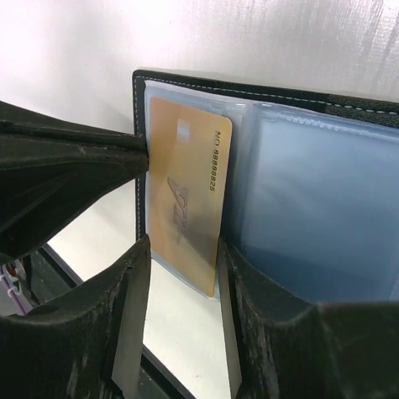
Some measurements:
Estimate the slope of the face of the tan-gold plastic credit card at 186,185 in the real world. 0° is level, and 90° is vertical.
2 degrees
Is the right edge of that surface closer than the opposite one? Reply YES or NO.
YES
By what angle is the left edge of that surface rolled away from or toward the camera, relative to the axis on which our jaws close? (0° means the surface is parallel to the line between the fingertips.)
44 degrees away from the camera
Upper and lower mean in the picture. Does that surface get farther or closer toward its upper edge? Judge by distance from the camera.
closer
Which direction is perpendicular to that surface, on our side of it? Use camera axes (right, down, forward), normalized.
x=-0.69, y=0.26, z=-0.68
